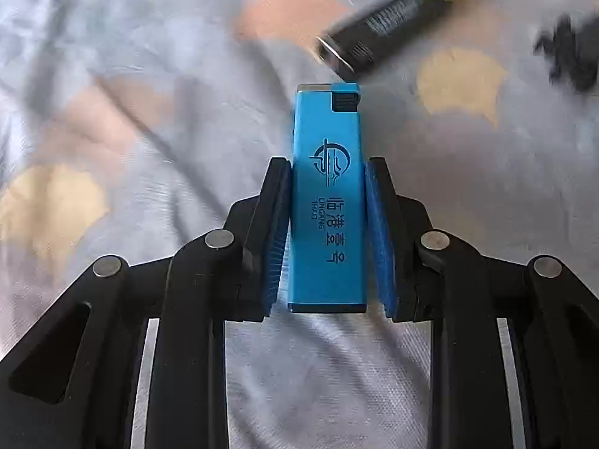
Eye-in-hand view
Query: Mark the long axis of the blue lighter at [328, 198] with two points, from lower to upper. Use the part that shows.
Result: [326, 314] and [330, 82]
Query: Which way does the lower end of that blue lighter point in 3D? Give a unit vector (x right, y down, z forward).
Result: [-0.05, 0.97, -0.24]
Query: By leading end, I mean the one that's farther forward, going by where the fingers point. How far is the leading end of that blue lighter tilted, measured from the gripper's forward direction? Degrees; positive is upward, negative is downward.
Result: 37
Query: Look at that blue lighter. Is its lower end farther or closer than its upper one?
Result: Closer
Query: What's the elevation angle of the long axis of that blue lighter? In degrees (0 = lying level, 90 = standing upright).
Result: 1 degree
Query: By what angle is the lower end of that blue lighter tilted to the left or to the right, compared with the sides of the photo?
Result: To the left by 1 degree
